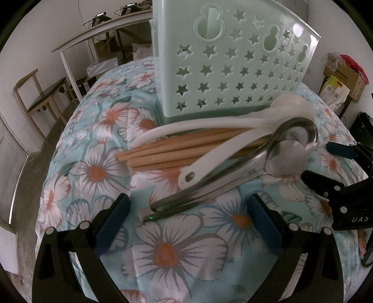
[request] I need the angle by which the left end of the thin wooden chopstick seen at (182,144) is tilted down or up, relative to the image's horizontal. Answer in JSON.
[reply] {"direction": "down", "degrees": 12}
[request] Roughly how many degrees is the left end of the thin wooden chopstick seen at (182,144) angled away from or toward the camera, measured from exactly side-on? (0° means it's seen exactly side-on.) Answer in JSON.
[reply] {"direction": "away", "degrees": 5}
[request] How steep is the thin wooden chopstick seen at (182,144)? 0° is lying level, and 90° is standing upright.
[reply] 6 degrees
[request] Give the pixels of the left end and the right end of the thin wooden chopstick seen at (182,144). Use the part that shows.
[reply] (117,159) and (248,131)
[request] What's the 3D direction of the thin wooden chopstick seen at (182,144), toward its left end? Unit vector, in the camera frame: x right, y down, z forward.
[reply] (-0.98, 0.21, 0.05)
